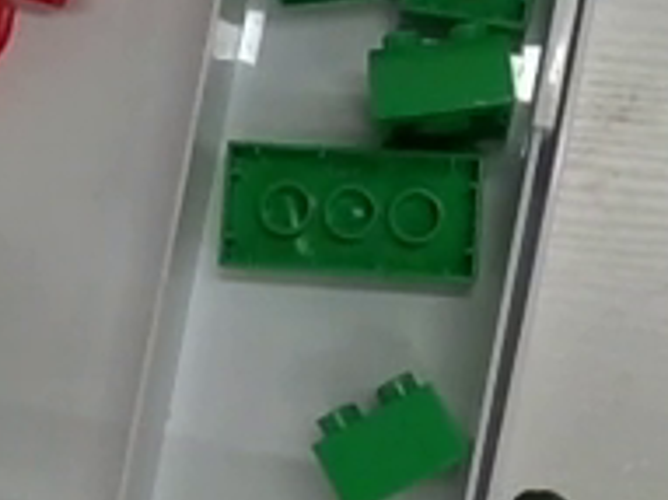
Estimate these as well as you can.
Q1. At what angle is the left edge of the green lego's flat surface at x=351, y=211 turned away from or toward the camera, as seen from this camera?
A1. 5 degrees away from the camera

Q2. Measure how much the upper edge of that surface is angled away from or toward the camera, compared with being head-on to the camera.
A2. 5 degrees away from the camera

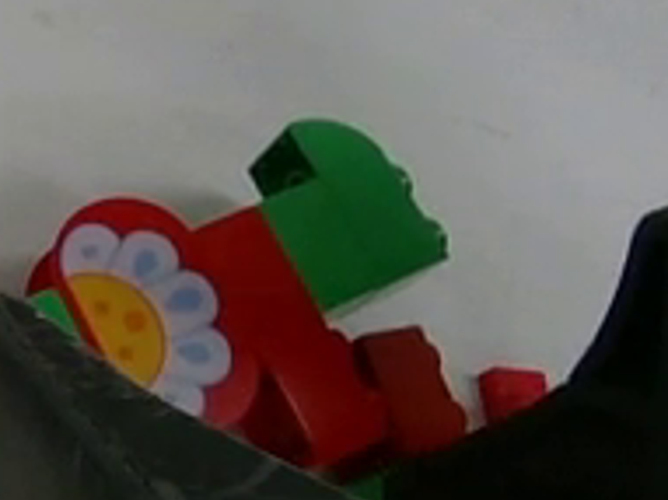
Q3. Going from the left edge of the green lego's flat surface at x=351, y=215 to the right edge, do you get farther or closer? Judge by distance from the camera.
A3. farther

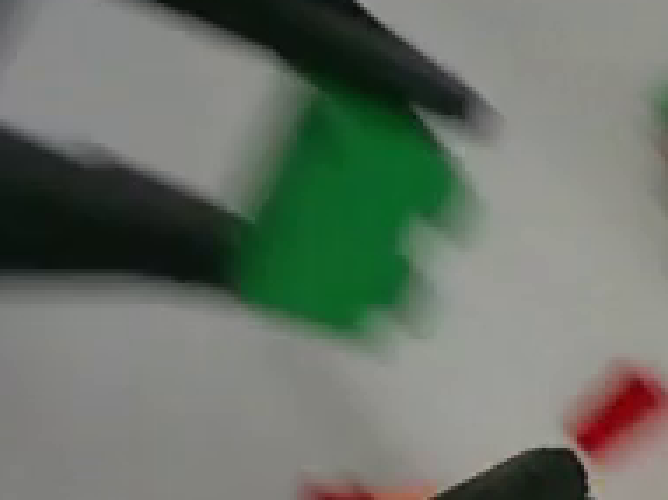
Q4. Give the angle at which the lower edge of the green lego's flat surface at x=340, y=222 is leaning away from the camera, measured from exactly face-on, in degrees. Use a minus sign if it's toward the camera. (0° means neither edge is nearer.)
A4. 11

